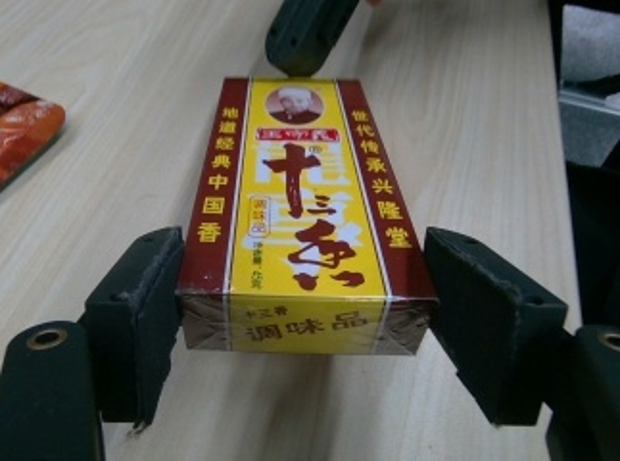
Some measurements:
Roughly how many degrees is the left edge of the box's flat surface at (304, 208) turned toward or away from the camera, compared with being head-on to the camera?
6° toward.
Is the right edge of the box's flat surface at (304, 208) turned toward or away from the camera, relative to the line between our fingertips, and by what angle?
0°.
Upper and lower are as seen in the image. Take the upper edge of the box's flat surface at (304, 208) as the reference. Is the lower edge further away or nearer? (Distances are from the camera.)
Nearer.
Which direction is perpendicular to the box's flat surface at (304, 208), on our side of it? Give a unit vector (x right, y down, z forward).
(0.07, -0.73, -0.68)
